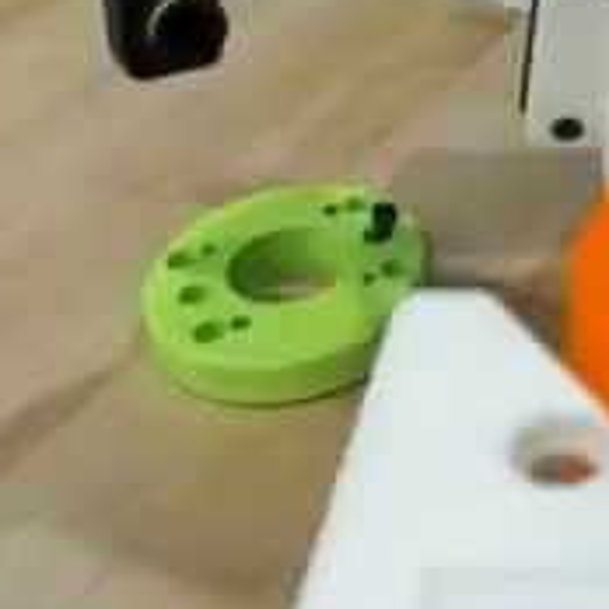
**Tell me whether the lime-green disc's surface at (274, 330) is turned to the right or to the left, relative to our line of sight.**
to the left

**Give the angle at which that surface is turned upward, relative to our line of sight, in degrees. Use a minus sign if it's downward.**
48

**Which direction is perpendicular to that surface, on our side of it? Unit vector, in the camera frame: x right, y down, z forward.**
x=-0.19, y=-0.74, z=-0.65

